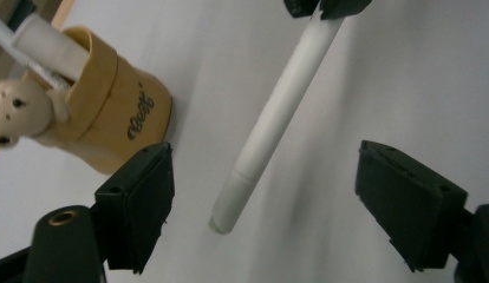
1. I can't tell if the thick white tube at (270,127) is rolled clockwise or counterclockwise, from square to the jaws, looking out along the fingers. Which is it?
CW.
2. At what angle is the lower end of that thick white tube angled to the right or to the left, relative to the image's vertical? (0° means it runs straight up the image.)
27° left.
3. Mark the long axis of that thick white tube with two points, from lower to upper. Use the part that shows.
(217,231) and (328,13)
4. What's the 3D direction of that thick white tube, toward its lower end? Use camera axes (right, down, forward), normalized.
[-0.45, 0.89, 0.08]
